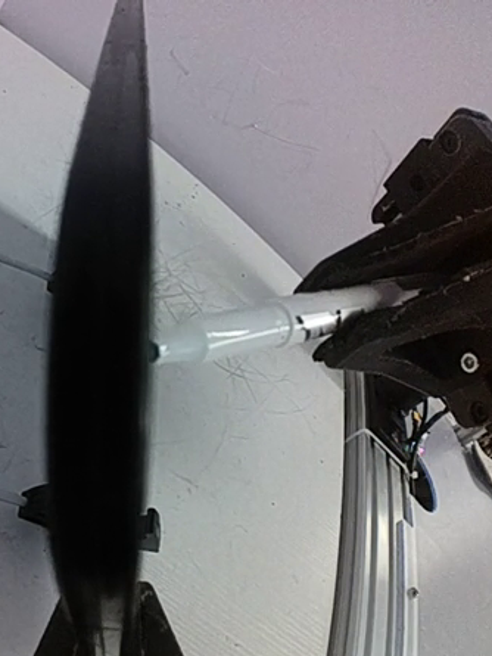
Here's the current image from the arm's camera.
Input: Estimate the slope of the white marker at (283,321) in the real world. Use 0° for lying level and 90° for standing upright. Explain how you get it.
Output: Ends: right (412,286); left (154,355)
Axis, left to right (right, down, forward): [0.80, -0.21, 0.56]
Up: [0.68, -0.60, -0.42]
Result: 26°
